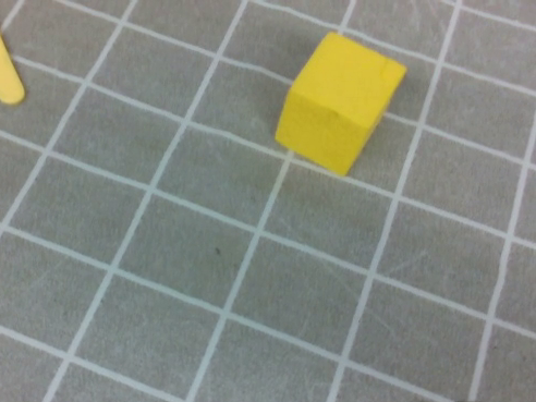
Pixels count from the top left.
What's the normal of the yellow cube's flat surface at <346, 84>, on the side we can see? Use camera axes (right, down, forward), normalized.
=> x=0.16, y=-0.48, z=-0.87
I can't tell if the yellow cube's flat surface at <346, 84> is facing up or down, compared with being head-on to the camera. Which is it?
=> up
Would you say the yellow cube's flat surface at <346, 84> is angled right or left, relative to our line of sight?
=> right
